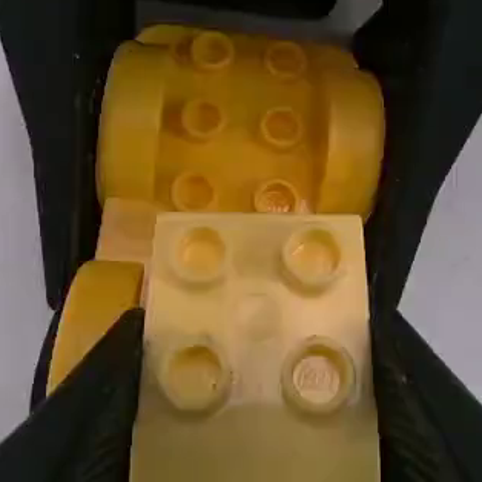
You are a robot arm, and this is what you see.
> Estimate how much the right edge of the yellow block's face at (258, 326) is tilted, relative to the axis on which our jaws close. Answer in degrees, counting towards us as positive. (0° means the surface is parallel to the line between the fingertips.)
-1
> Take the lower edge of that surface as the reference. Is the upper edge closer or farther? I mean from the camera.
farther
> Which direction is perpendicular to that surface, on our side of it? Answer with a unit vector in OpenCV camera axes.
x=-0.01, y=-0.32, z=-0.95
